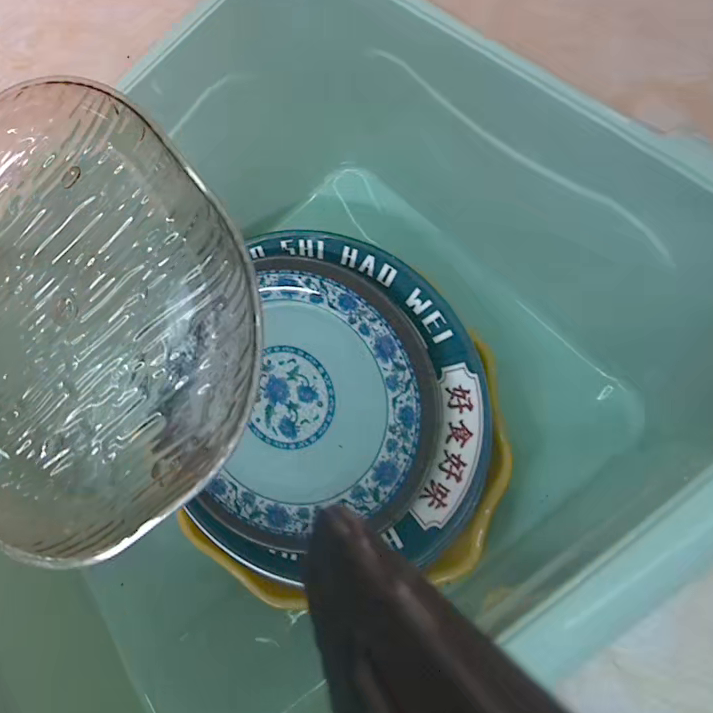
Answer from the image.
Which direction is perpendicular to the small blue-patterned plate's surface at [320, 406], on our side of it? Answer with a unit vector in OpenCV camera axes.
[-0.15, -0.19, -0.97]
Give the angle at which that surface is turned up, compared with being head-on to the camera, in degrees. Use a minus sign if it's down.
8
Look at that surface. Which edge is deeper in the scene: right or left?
Left
